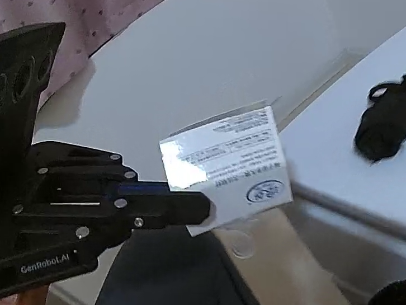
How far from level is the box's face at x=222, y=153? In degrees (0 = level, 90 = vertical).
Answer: 49 degrees
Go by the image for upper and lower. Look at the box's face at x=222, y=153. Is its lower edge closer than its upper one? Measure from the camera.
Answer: Yes
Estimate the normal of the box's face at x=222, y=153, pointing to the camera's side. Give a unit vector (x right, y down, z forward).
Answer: (-0.16, -0.20, -0.97)
